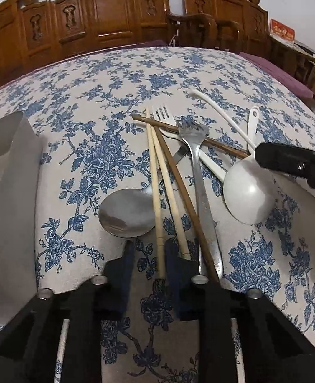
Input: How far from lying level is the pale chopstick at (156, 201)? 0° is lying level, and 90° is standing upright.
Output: 1°.
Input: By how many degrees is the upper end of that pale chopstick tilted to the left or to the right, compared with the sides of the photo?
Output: Left by 5°.
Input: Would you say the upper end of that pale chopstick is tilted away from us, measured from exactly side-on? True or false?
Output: True.
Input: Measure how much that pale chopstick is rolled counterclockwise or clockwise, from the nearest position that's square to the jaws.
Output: CCW by 5°.
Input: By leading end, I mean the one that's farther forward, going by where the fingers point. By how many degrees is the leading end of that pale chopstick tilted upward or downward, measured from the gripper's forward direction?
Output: Up by 47°.
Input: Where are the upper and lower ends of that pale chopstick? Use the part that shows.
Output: (149, 123) and (163, 278)
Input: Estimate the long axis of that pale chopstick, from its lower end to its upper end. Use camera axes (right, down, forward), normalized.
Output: (-0.08, -0.86, 0.51)
